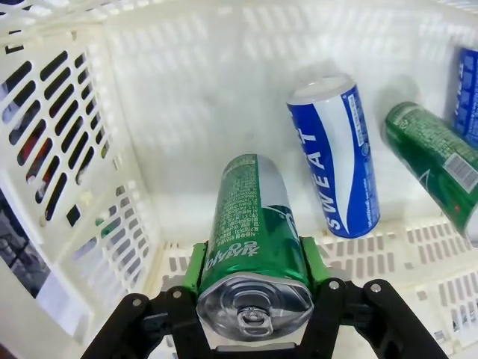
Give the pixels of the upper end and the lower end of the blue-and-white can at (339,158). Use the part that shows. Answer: (319,79) and (354,238)
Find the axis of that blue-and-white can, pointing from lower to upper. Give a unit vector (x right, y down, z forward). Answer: [-0.37, -0.80, -0.47]
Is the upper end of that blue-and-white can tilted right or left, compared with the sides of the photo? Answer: Left
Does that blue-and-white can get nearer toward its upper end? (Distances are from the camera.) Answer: Yep
